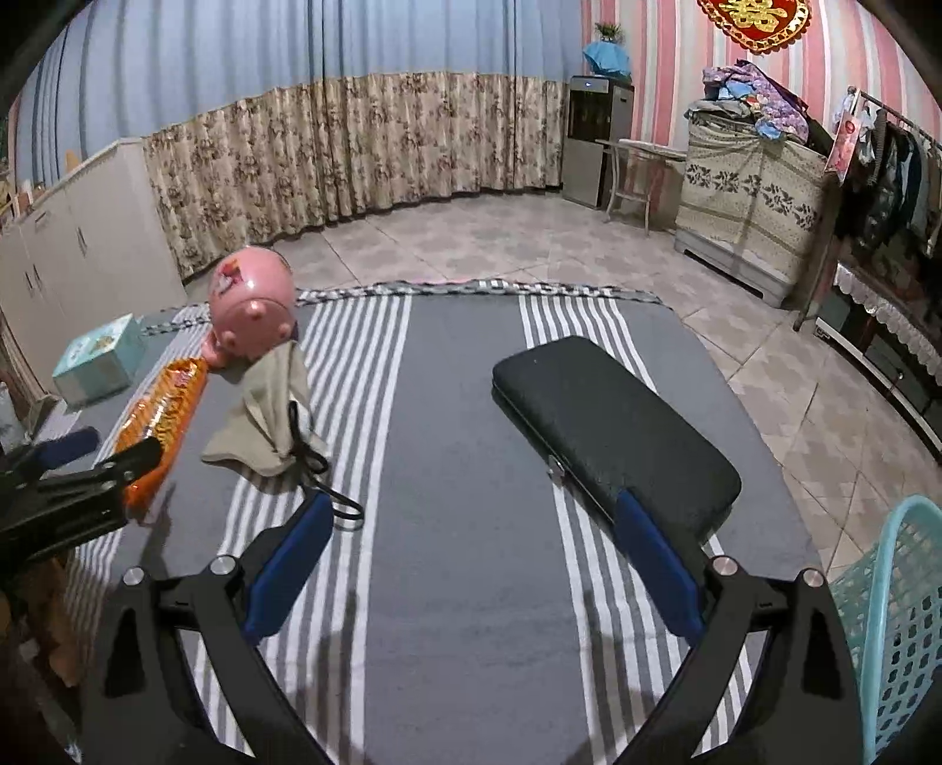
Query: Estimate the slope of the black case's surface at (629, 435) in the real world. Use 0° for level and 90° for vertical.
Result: 1°.
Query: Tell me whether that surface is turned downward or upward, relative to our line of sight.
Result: Up.
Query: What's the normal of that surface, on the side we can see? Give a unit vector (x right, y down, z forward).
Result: x=-0.02, y=-0.72, z=-0.69
